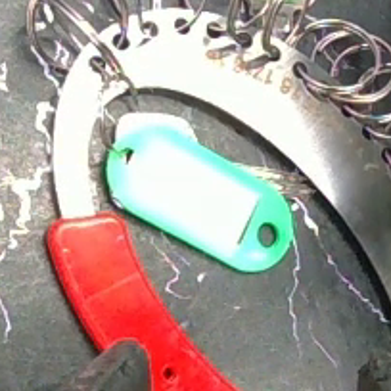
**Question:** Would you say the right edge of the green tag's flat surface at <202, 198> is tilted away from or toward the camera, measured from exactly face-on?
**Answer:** Away.

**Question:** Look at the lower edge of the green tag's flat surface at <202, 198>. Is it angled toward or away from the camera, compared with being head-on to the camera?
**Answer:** Toward.

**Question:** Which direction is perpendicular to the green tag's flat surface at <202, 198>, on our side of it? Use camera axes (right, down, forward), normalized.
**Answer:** [0.36, -0.17, -0.92]

